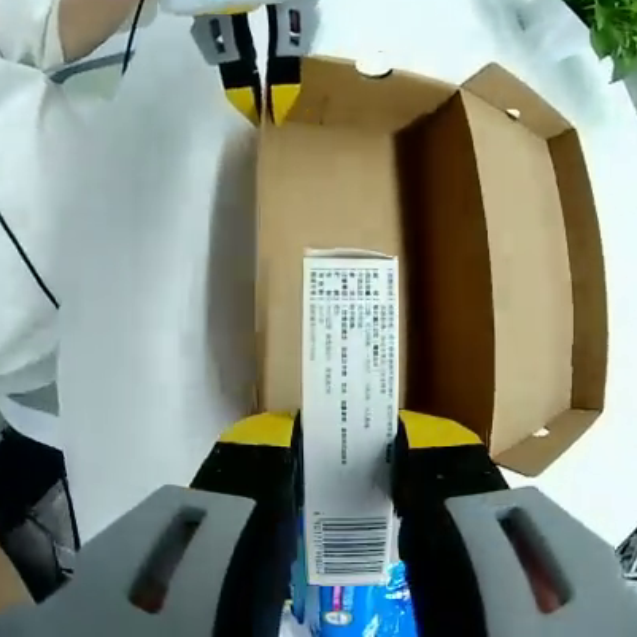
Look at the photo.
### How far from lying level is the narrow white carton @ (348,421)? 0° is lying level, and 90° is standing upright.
2°

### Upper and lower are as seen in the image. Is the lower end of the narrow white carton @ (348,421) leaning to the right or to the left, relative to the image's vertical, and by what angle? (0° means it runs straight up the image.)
1° left

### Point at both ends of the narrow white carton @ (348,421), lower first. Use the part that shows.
(343,586) and (350,251)

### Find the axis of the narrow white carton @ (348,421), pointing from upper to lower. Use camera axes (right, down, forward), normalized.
x=-0.02, y=1.00, z=0.02

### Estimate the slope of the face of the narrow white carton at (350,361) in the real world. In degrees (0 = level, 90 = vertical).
13°

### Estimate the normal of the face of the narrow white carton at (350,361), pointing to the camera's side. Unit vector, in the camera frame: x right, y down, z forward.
x=0.02, y=0.06, z=-1.00

